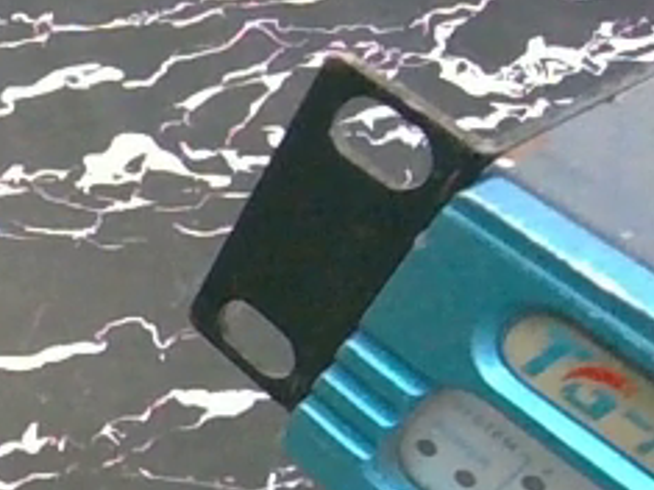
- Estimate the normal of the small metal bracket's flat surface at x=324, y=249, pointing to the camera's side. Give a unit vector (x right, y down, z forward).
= (-0.66, 0.30, -0.69)
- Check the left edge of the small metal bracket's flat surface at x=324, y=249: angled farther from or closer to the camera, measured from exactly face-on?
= Farther
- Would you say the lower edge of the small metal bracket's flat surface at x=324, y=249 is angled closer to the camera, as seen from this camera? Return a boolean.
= False
